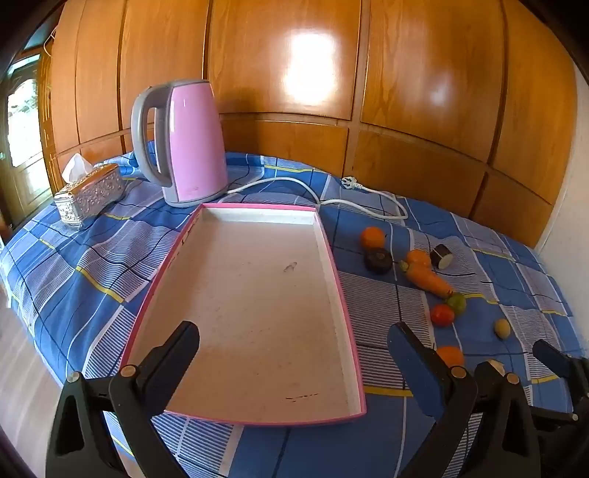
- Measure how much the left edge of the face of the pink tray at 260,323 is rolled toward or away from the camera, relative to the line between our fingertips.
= 4° toward the camera.
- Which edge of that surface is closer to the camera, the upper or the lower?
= The lower edge.
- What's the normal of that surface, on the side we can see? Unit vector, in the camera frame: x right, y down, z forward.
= x=0.10, y=-0.82, z=-0.57
